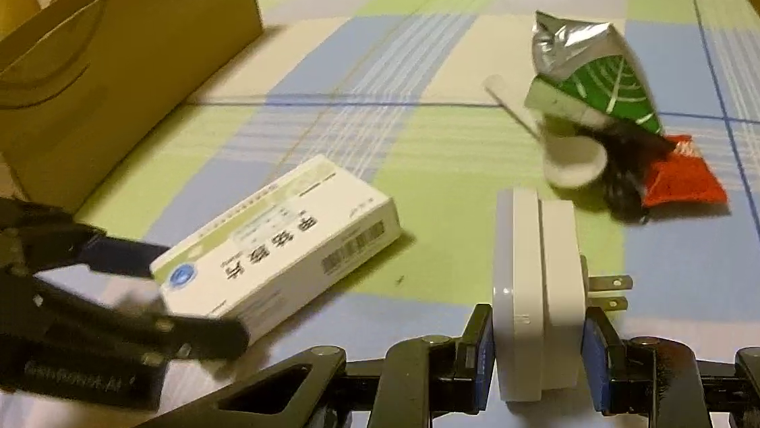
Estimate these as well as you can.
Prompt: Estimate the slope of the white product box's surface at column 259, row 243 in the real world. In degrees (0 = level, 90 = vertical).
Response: 2 degrees

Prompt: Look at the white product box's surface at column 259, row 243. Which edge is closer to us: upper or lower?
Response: The lower edge

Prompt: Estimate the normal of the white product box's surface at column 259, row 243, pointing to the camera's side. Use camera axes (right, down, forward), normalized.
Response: (-0.21, -0.75, -0.63)

